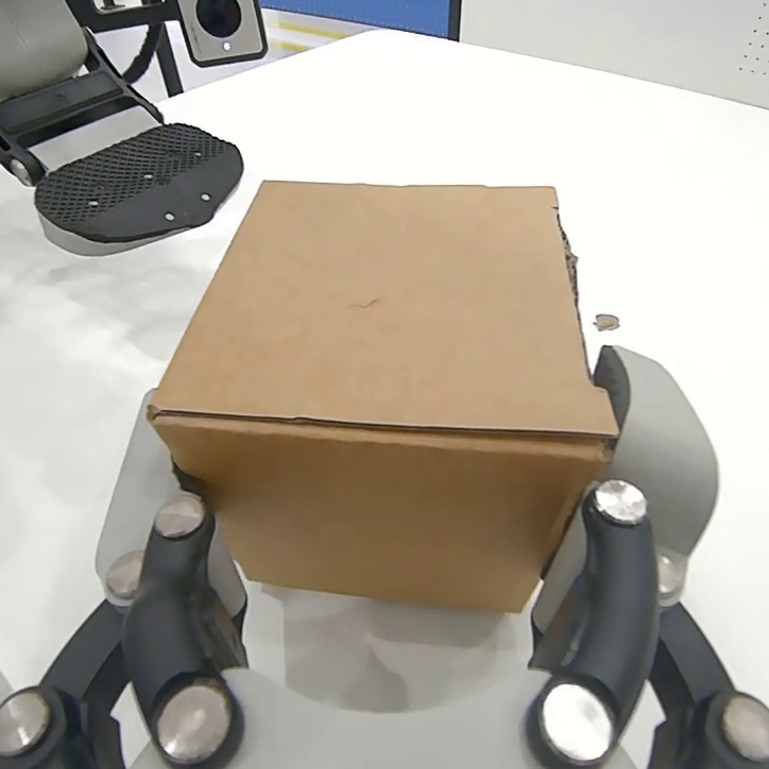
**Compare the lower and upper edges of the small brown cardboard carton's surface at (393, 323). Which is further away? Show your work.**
Normal (right, down, forward): (-0.06, -0.62, -0.78)
Result: Upper

